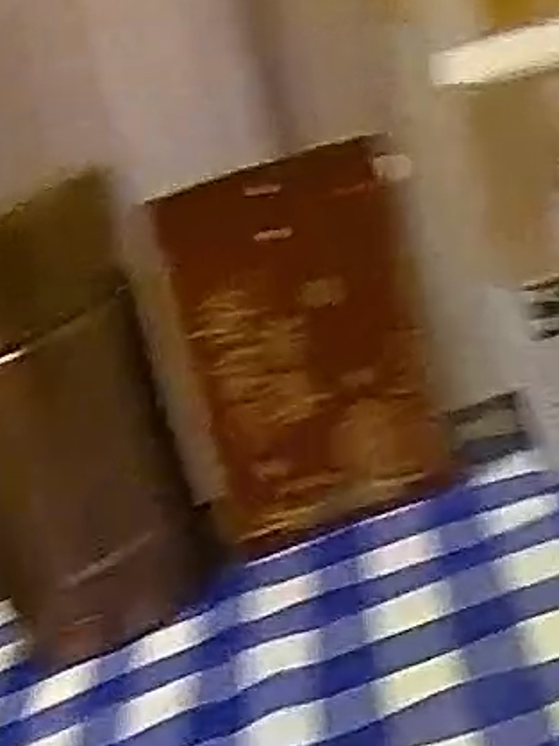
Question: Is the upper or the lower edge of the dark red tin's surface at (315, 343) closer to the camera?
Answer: The upper edge

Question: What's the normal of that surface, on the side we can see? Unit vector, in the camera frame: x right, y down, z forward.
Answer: x=-0.03, y=0.27, z=-0.96

